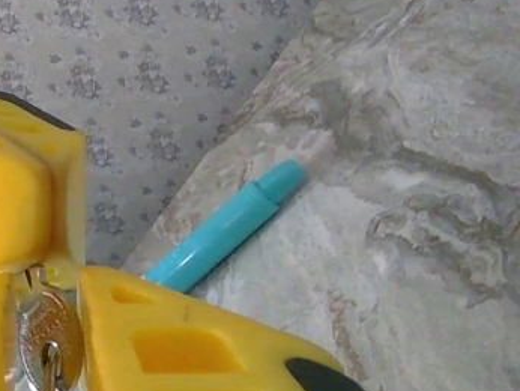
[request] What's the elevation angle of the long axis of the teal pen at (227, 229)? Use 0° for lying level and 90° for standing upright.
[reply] 4 degrees.
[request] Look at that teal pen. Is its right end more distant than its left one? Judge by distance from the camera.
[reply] No.
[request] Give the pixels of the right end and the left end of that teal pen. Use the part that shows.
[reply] (298, 164) and (156, 291)
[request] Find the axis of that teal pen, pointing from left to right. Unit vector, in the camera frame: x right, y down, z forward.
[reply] x=0.72, y=-0.68, z=-0.10
